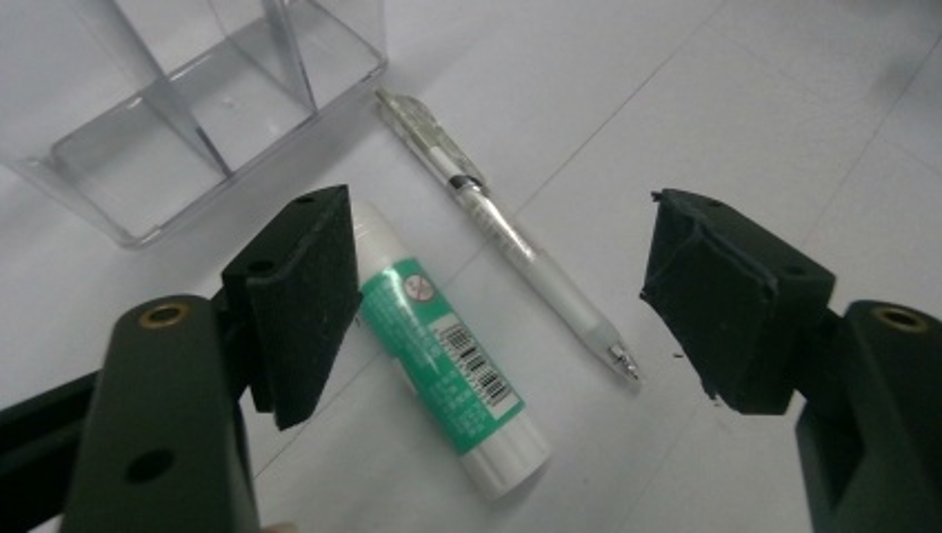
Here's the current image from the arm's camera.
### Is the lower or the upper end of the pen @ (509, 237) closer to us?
lower

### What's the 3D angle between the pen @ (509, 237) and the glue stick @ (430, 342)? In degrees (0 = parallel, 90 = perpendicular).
6°

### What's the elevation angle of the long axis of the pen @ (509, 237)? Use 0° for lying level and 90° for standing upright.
0°

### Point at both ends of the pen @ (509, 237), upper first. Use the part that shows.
(379, 91) and (640, 384)

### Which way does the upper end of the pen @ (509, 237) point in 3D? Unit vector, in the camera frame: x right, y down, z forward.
x=-0.63, y=-0.74, z=0.24

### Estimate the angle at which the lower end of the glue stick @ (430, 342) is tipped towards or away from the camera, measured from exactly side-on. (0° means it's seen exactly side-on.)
11° towards

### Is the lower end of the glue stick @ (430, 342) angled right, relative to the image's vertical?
yes

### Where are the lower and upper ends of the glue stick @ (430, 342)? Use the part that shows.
(520, 484) and (346, 207)

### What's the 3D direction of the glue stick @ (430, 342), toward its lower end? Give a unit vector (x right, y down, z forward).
x=0.55, y=0.80, z=-0.26

